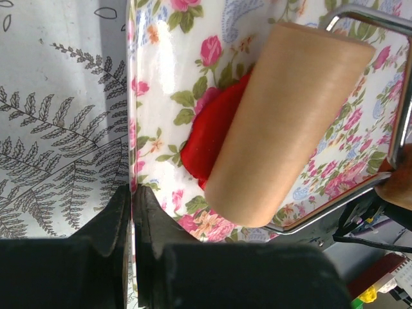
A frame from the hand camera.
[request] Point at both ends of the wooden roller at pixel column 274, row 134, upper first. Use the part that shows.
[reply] column 328, row 31 and column 229, row 220
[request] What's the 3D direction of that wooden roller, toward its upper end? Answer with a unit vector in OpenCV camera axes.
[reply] [0.33, -0.84, -0.43]
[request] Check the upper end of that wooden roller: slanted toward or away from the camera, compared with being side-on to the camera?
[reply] Toward.
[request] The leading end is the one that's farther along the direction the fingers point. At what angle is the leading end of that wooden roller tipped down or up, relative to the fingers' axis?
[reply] Up by 71°.
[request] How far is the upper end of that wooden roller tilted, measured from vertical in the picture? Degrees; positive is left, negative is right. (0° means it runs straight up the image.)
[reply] -28
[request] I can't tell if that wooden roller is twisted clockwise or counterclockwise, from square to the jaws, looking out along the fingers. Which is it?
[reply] Clockwise.
